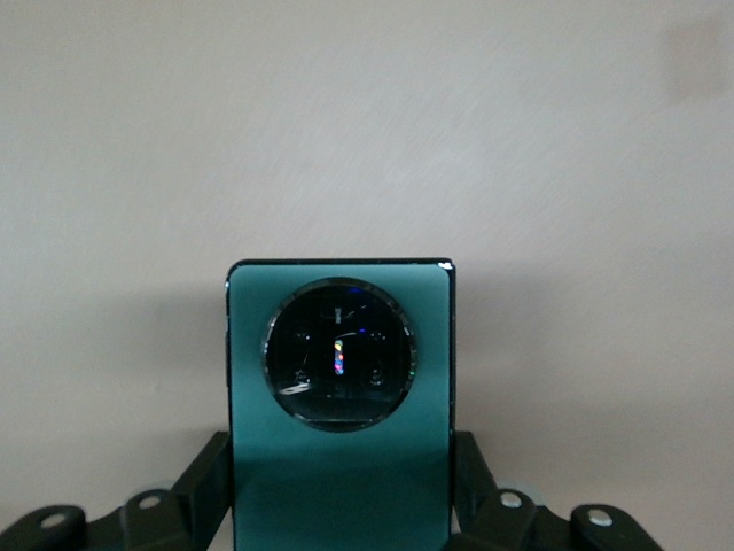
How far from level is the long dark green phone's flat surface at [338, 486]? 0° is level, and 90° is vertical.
3°
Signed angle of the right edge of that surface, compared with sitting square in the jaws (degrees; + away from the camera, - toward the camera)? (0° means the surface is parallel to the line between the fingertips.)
2
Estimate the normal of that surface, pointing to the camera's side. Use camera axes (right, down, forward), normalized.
x=0.02, y=0.03, z=-1.00
